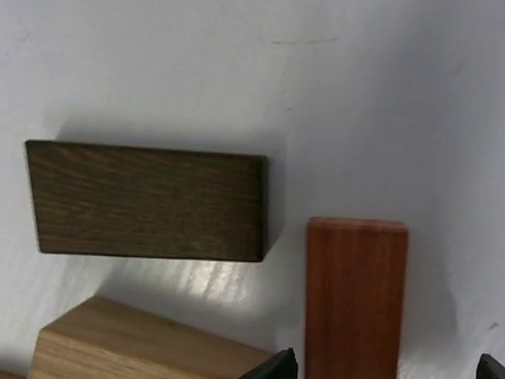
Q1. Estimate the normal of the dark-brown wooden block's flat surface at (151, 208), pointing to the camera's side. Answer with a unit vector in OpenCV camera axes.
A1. [-0.17, 0.10, -0.98]

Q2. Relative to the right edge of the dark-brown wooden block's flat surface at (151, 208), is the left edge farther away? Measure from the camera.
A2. Yes

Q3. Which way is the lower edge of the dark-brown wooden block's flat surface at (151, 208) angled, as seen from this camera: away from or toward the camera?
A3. Away from the camera

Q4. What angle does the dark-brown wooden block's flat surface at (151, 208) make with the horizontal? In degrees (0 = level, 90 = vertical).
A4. 0 degrees

